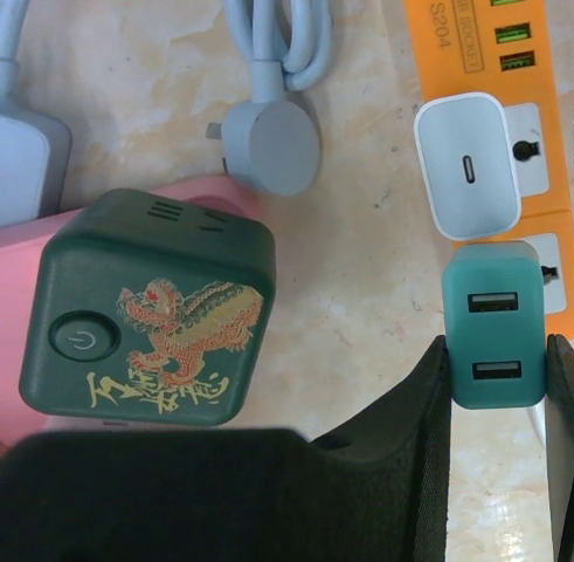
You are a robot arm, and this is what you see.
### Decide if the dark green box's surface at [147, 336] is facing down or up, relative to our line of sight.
Down.

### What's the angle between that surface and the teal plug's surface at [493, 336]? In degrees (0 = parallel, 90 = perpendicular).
25°.

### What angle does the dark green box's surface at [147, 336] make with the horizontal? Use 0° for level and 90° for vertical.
20°.

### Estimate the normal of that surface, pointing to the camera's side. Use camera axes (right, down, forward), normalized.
(0.02, 0.36, -0.93)

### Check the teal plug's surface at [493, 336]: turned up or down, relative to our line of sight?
Down.

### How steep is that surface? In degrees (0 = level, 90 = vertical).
7°.

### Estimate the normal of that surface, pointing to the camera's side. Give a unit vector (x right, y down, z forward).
(-0.37, 0.18, -0.91)

